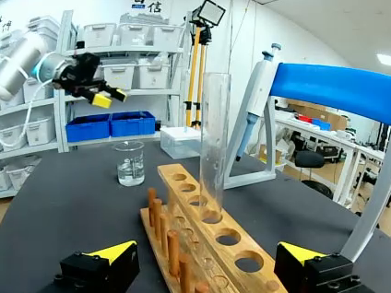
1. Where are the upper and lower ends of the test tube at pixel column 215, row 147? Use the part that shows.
column 217, row 73 and column 212, row 222
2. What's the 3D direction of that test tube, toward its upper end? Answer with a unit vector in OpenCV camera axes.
(0.00, -0.96, -0.27)
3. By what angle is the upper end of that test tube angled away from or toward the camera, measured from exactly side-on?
19° toward.
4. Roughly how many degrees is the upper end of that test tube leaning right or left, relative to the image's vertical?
2° right.
